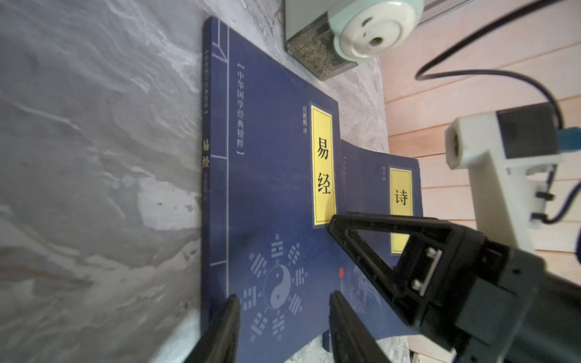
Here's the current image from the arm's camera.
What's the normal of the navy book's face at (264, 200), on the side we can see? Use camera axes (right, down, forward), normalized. x=0.72, y=-0.09, z=-0.69
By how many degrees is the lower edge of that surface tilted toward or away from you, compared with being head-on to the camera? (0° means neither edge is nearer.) 2 degrees toward
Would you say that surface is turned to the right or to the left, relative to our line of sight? Right
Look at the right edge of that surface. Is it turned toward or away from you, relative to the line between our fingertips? Away
